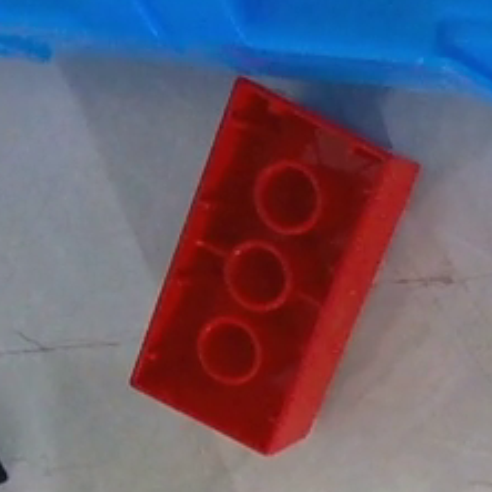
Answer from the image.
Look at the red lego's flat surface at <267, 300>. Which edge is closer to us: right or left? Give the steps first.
Normal (right, down, forward): [-0.45, -0.04, -0.89]
Result: Right.
